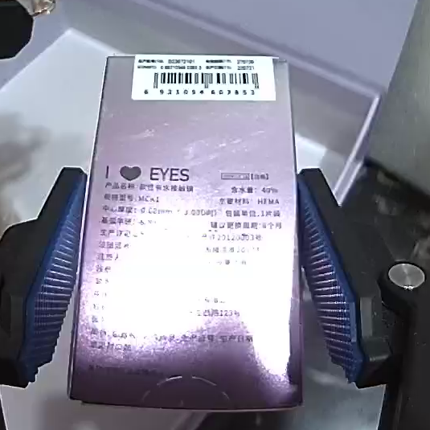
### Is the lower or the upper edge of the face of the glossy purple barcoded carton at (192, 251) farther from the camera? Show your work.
Normal (right, down, forward): (0.03, -0.28, -0.96)
Result: upper

